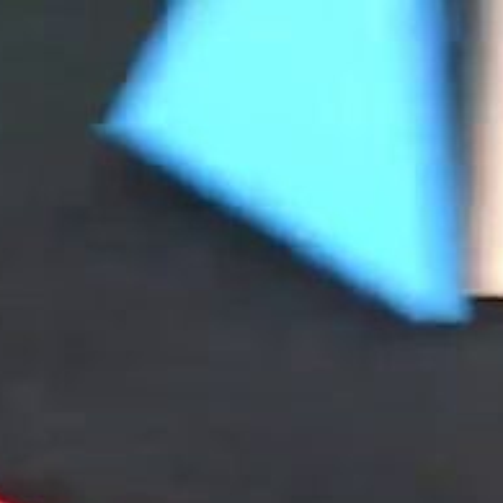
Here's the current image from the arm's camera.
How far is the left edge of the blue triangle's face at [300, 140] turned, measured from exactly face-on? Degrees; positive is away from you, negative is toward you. -7
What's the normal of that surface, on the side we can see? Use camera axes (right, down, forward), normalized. [0.08, 0.16, -0.98]
